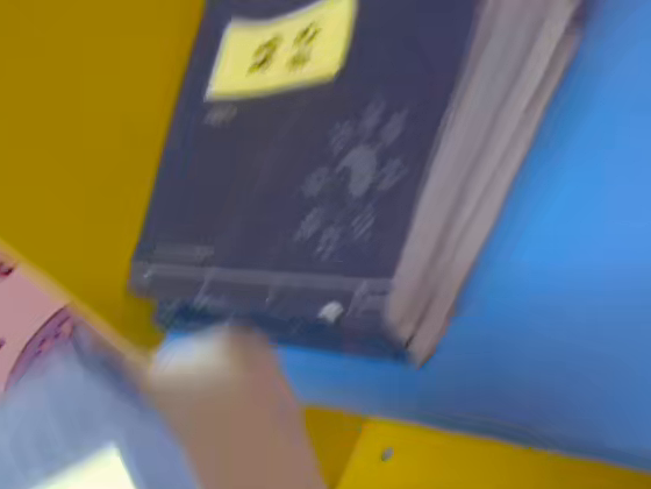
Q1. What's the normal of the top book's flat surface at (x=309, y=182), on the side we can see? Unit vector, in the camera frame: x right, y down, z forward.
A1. [-0.71, -0.42, -0.57]

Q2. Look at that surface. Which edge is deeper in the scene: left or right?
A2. The left edge

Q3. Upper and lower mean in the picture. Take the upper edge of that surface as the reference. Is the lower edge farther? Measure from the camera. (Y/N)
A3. N

